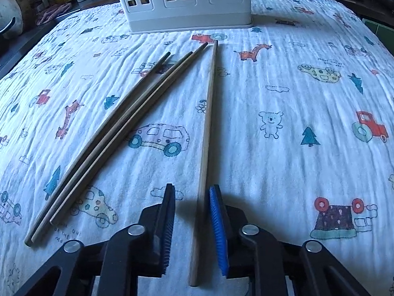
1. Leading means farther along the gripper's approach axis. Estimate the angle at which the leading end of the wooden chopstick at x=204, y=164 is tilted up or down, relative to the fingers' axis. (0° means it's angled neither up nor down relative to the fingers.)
Up by 41°
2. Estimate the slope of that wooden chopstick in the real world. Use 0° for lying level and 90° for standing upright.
1°
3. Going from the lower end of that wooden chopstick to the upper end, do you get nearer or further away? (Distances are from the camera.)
Further away
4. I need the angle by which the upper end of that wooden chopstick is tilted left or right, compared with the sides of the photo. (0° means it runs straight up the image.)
Right by 5°
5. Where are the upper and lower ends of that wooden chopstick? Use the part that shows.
x=213, y=40 and x=191, y=286
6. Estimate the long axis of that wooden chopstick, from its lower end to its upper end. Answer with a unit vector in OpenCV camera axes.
[0.10, -0.84, 0.53]
